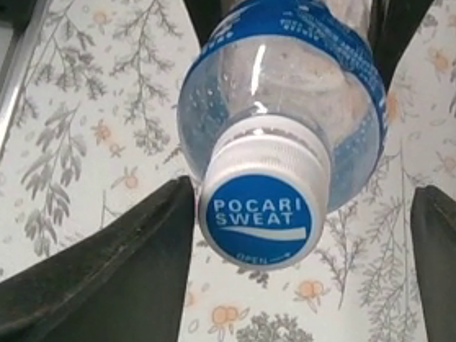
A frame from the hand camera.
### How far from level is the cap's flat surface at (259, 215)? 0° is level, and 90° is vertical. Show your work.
Normal (right, down, forward): [-0.15, 0.45, -0.88]
Up: [0.07, -0.36, -0.93]
Result: 50°

